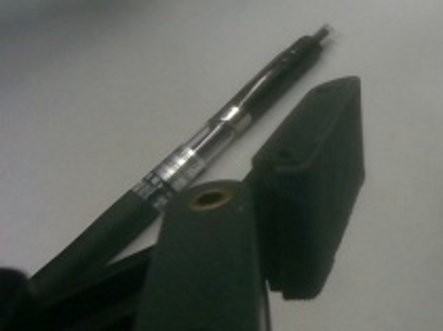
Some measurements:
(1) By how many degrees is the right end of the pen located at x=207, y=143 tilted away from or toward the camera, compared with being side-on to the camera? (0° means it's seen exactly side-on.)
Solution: 12 deg away
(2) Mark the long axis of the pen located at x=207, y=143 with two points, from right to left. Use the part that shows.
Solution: x=329, y=29 and x=40, y=299
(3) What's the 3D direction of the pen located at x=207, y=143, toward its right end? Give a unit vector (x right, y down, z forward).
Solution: [0.67, -0.72, 0.18]
